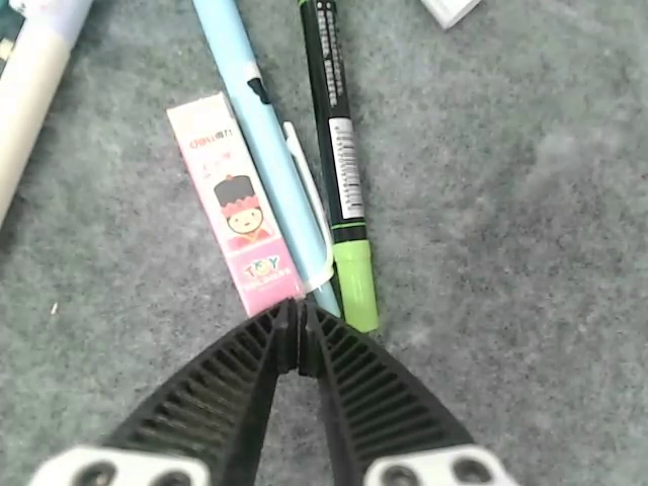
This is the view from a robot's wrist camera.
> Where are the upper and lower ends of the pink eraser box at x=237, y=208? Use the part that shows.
x=193, y=101 and x=277, y=307
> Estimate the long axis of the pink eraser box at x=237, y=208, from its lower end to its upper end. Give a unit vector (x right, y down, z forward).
(-0.38, -0.93, 0.02)
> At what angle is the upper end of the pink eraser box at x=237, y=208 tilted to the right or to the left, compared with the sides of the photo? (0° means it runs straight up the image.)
left by 22°
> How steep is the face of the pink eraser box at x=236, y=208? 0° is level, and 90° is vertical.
1°
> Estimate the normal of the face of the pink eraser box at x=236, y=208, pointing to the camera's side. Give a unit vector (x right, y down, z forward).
(0.11, -0.06, -0.99)
